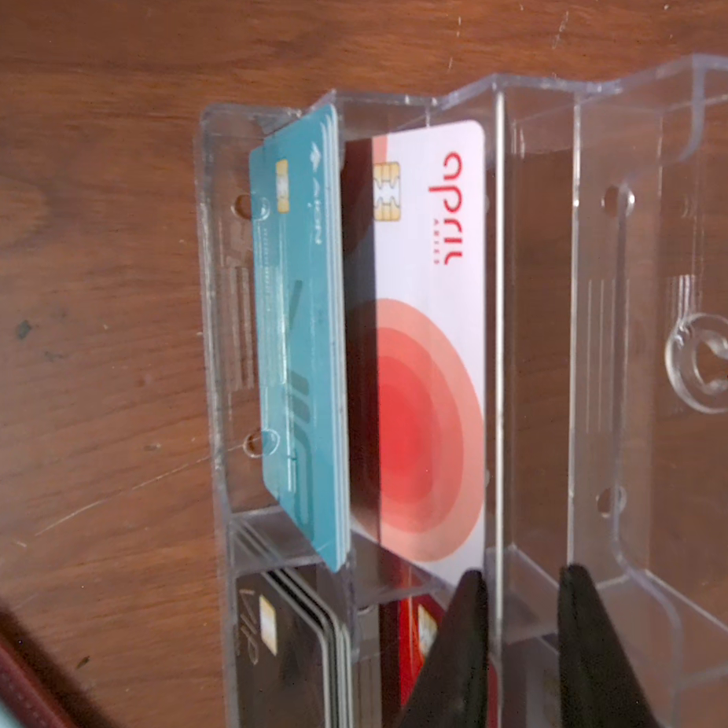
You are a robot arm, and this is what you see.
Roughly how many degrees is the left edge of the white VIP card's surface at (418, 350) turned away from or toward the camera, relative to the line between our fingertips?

35 deg away from the camera.

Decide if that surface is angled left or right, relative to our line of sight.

Left.

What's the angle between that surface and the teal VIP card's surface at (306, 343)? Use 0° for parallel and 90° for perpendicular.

14 deg.

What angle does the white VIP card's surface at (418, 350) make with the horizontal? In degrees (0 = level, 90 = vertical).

58 deg.

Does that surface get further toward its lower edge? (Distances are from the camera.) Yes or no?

Yes.

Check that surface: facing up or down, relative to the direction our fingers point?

Up.

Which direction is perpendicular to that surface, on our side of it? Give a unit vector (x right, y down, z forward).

x=-0.77, y=0.17, z=-0.61

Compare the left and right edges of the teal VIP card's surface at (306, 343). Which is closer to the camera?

The right edge.

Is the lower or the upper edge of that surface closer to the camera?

The upper edge.

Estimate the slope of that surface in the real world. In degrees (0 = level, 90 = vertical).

72 deg.

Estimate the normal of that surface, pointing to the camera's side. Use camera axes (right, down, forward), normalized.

x=-0.90, y=0.12, z=-0.42

